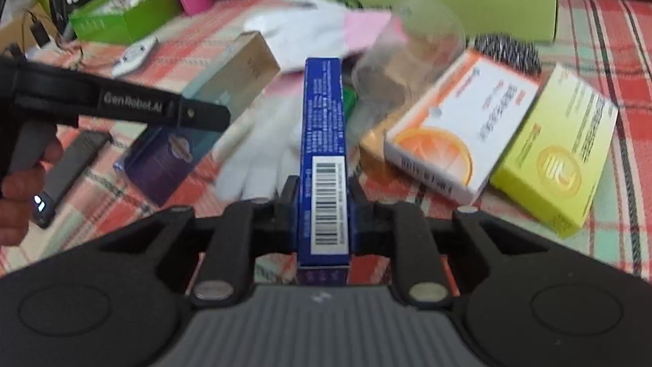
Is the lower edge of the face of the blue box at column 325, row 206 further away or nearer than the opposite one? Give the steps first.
Normal (right, down, forward): [-0.12, -0.69, -0.71]
Result: nearer
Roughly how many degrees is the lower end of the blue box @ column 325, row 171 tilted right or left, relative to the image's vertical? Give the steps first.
Ends: lower column 325, row 285; upper column 324, row 57
Result: 0°
